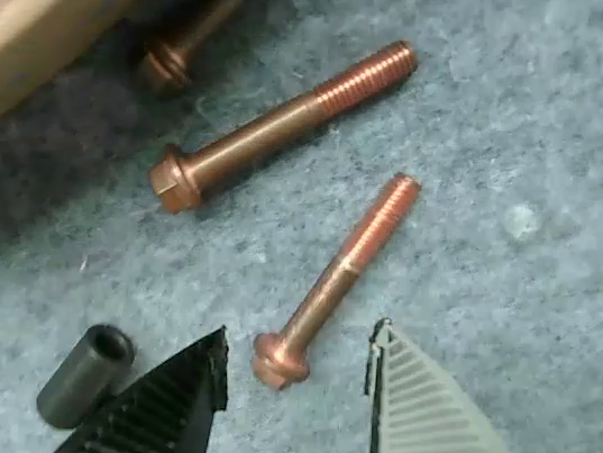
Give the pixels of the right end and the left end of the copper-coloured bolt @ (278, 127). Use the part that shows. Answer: (413, 51) and (156, 194)
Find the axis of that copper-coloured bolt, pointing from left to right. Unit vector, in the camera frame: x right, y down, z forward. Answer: x=0.89, y=-0.46, z=-0.01
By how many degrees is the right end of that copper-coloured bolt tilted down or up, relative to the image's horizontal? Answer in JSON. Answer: {"direction": "up", "degrees": 29}
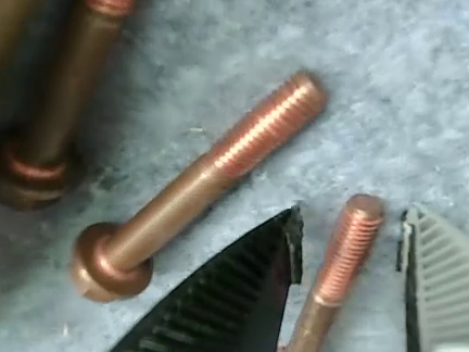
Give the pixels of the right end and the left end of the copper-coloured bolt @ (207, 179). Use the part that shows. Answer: (318, 82) and (80, 291)
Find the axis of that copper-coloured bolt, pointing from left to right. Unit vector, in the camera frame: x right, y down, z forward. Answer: x=0.66, y=-0.58, z=-0.48
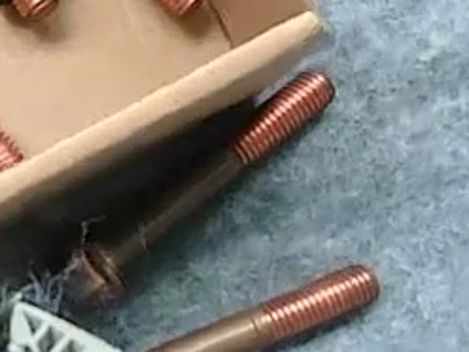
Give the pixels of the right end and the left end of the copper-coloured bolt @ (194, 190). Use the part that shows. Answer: (330, 81) and (66, 294)
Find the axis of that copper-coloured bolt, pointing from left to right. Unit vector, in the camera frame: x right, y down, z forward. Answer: x=0.73, y=-0.61, z=0.30
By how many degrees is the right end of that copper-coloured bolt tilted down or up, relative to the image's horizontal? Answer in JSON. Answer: {"direction": "up", "degrees": 39}
